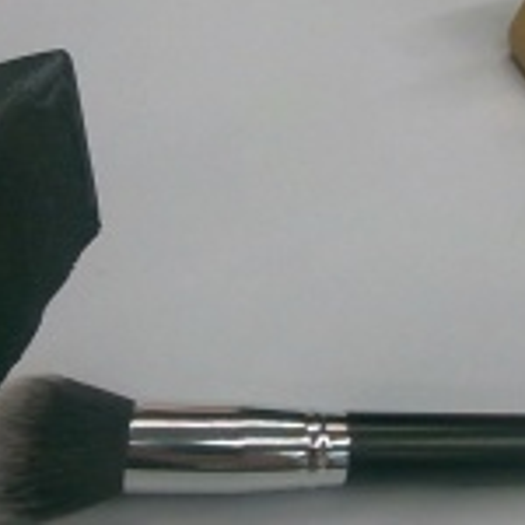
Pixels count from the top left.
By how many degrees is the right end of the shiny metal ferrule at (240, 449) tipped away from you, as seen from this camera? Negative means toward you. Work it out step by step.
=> Ends: right (348, 454); left (127, 443)
Axis, left to right (right, down, forward): x=0.99, y=0.12, z=0.07
Result: 4
